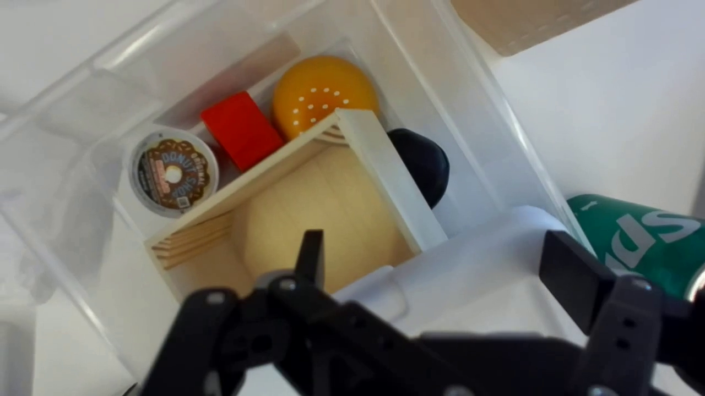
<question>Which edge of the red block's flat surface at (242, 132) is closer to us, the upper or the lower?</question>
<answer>The lower edge</answer>
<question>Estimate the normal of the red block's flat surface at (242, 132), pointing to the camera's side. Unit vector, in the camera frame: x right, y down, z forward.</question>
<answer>[0.30, -0.12, -0.95]</answer>
